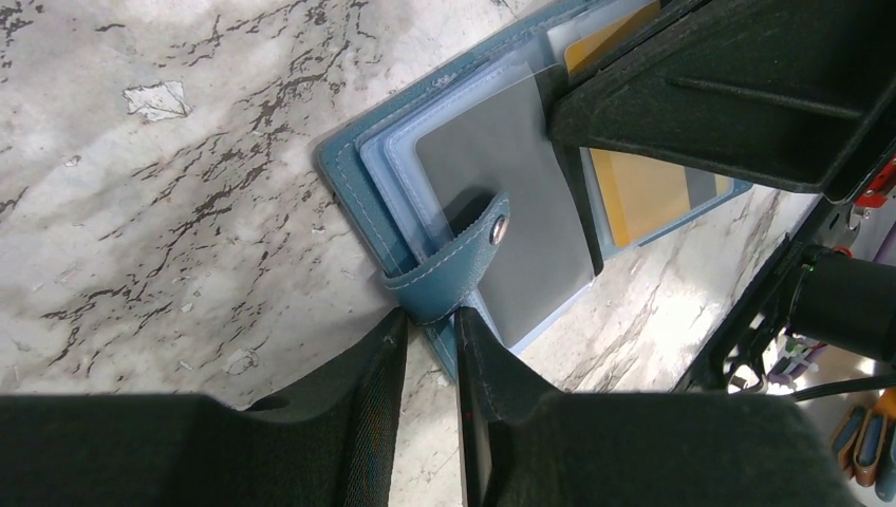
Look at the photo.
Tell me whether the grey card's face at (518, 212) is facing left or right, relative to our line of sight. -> Right
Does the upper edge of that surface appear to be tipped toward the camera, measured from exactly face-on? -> Yes
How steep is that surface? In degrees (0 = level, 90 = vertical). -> 5 degrees
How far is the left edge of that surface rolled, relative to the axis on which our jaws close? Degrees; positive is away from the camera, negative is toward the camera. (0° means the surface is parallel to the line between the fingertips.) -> -29
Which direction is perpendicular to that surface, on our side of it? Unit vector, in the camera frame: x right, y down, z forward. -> x=0.48, y=0.28, z=-0.83
